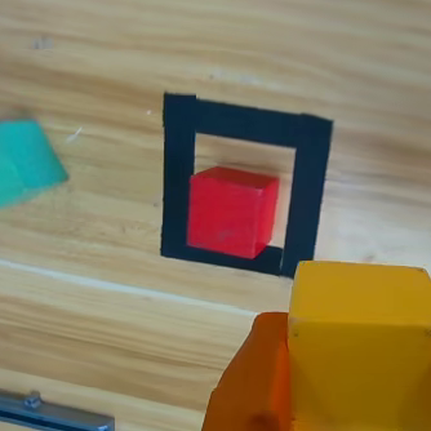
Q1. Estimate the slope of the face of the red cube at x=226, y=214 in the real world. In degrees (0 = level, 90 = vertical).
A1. 1 deg.

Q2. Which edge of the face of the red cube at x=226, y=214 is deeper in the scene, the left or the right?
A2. Left.

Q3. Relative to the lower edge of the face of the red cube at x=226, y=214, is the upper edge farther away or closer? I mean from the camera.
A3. Closer.

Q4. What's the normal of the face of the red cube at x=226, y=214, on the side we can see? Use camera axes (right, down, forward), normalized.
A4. (-0.36, 0.23, -0.91)

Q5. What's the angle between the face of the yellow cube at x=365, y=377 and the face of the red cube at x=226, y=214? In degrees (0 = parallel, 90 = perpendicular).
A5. 9 deg.

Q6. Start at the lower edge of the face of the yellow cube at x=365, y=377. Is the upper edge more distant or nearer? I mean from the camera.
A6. Nearer.

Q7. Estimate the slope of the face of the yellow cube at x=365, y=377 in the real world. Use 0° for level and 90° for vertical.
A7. 9 deg.

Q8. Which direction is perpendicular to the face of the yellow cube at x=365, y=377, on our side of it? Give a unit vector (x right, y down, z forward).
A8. (-0.22, 0.30, -0.93)

